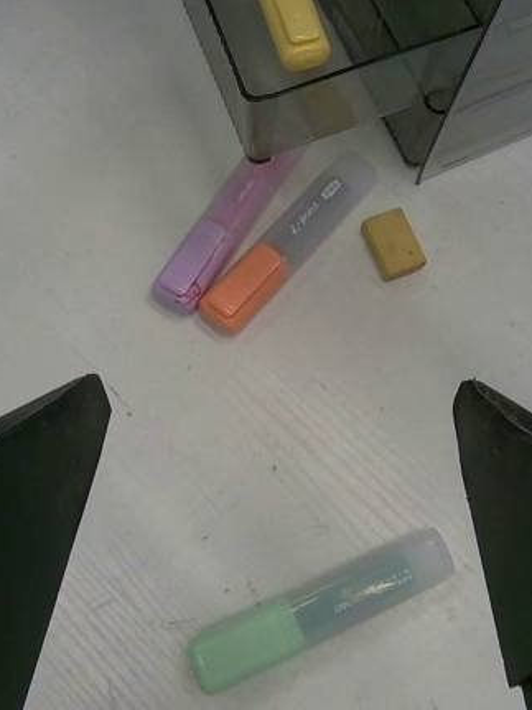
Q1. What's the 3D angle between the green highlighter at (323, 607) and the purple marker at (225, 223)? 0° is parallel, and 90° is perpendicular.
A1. 37°

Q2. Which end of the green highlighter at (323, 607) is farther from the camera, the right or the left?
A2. the right end

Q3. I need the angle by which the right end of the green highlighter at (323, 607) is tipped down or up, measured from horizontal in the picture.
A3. up by 26°

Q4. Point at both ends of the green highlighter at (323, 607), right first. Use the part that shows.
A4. (446, 546) and (193, 670)

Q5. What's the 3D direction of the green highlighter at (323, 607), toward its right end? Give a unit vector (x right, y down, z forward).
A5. [0.92, -0.32, 0.22]

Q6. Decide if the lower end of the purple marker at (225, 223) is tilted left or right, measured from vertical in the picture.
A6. left

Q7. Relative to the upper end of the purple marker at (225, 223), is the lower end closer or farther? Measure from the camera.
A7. closer

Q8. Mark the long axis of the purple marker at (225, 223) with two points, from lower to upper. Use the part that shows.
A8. (164, 305) and (287, 141)

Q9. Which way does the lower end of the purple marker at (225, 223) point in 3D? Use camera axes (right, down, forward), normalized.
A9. [-0.51, 0.80, -0.31]

